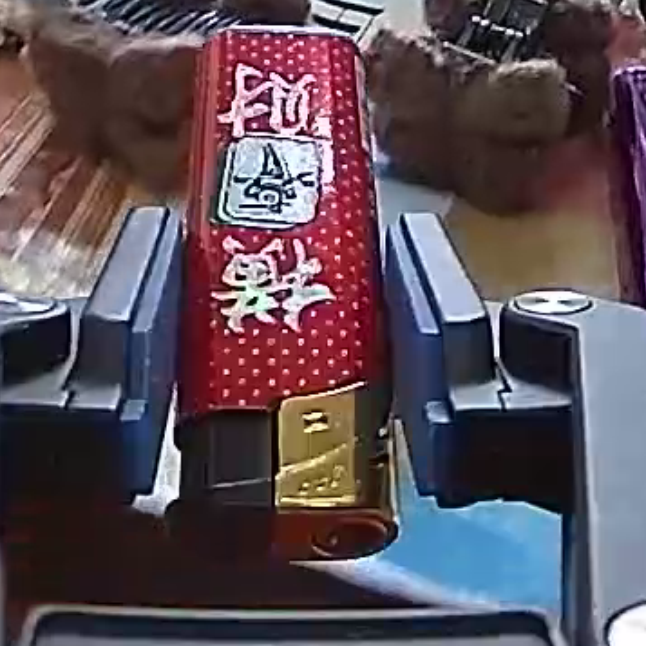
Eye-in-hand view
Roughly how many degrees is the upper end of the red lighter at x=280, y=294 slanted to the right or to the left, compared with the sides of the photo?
1 deg left
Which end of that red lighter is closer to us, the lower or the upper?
lower
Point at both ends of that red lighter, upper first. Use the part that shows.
x=273, y=27 and x=287, y=559
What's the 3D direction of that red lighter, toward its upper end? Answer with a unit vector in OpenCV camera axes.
(-0.04, -0.75, 0.66)
